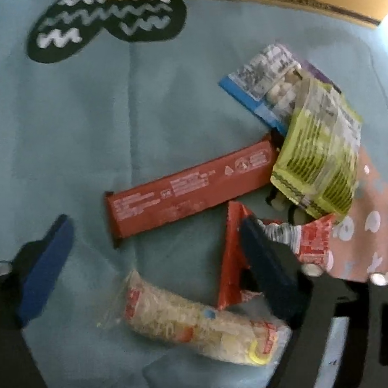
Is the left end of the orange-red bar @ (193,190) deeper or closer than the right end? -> closer
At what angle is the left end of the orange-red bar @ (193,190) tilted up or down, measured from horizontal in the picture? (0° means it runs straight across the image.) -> 22 deg down
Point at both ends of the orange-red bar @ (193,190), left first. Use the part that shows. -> (107,222) and (278,153)
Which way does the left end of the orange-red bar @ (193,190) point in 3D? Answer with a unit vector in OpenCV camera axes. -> x=-0.92, y=0.37, z=-0.15
